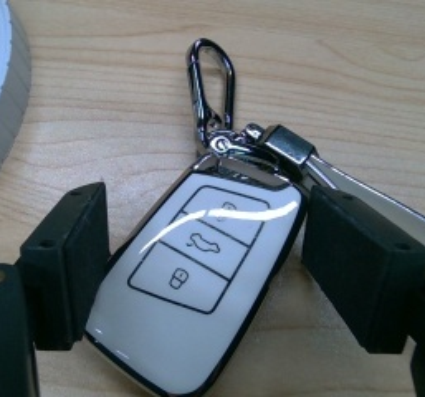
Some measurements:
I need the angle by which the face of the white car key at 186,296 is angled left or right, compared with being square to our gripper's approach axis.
Left by 5 degrees

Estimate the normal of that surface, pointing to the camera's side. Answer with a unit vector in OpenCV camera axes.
[0.03, -0.36, -0.93]

